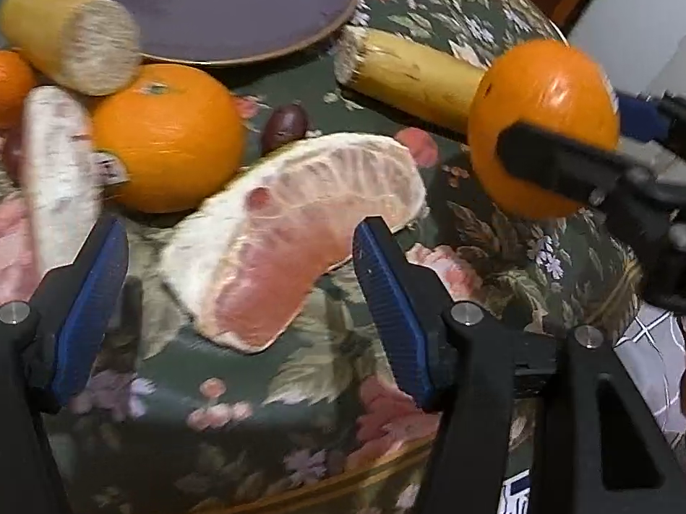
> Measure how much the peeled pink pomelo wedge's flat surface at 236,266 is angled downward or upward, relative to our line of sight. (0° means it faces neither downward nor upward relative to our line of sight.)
Upward by 3 degrees.
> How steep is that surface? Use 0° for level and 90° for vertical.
21 degrees.
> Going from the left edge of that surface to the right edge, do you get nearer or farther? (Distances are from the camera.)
Farther.
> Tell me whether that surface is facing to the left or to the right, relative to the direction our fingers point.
To the right.
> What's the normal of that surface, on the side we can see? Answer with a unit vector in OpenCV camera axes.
(0.50, -0.08, -0.86)
